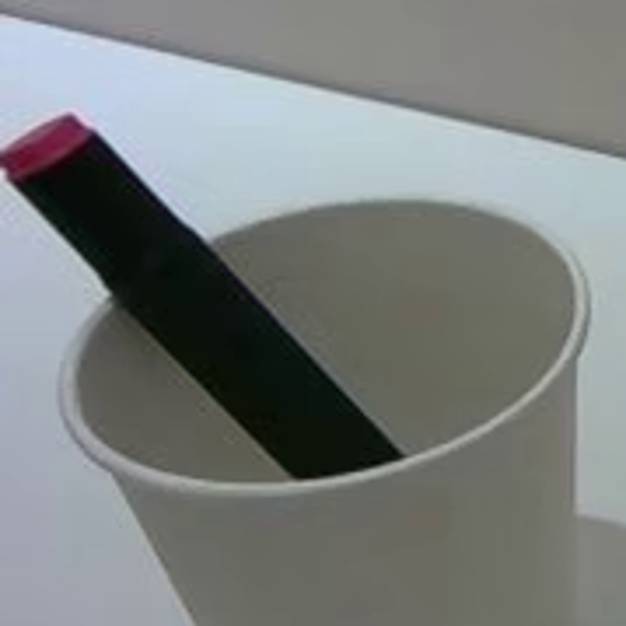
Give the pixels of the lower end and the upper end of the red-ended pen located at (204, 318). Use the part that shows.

(363, 486) and (30, 134)

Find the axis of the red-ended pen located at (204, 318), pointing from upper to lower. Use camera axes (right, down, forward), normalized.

x=0.59, y=0.75, z=0.30

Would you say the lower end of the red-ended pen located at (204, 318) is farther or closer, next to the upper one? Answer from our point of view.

farther

